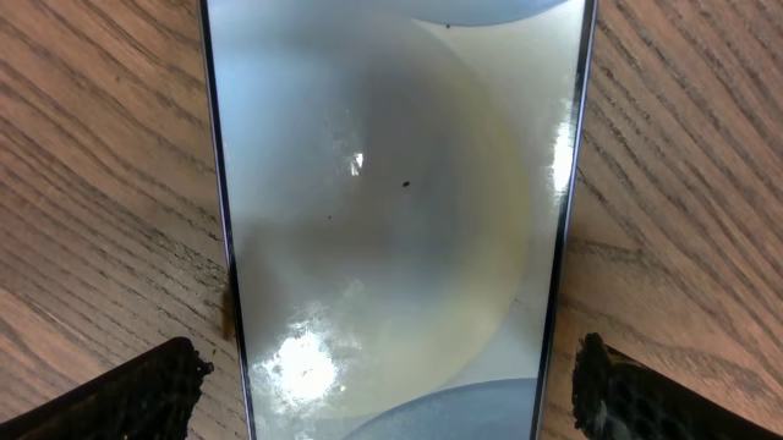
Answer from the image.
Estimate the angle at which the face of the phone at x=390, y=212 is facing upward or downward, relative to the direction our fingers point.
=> 12° up.
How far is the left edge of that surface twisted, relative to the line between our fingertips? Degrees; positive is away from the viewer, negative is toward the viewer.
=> 1
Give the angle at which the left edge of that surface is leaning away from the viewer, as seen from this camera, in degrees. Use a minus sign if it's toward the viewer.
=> 2
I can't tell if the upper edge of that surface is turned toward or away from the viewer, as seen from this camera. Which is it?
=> Toward.
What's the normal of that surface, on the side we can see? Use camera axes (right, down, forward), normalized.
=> [-0.03, 0.24, -0.97]
